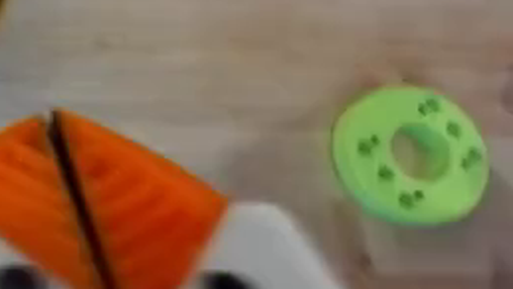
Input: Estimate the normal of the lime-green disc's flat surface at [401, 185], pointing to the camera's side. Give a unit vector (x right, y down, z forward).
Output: [0.46, -0.23, -0.86]
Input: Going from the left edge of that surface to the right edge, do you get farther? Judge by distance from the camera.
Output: yep
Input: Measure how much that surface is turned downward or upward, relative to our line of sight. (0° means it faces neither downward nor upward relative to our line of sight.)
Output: 13° up
